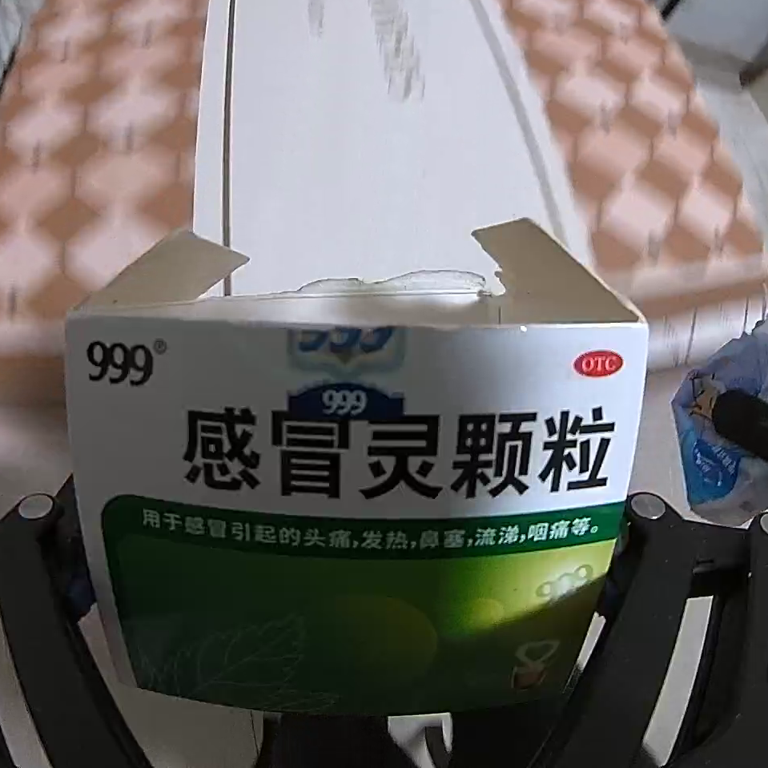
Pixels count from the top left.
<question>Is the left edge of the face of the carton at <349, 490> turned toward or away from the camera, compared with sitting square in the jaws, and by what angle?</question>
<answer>Away by 4 deg.</answer>
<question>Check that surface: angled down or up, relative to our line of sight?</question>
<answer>Down.</answer>
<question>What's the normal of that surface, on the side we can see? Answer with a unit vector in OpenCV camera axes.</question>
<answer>x=0.04, y=0.17, z=-0.98</answer>
